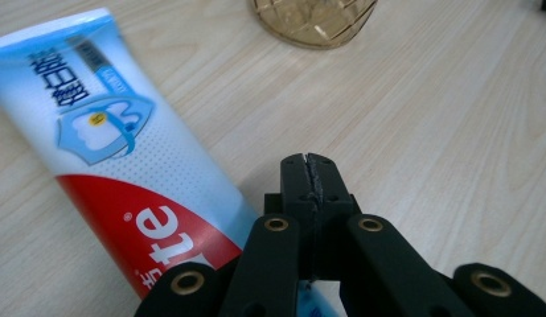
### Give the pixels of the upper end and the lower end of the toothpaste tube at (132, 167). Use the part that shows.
(14, 33) and (221, 269)

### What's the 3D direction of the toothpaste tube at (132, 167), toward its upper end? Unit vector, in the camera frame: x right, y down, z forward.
x=-0.70, y=-0.69, z=0.20

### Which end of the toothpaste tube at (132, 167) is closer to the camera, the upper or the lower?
lower

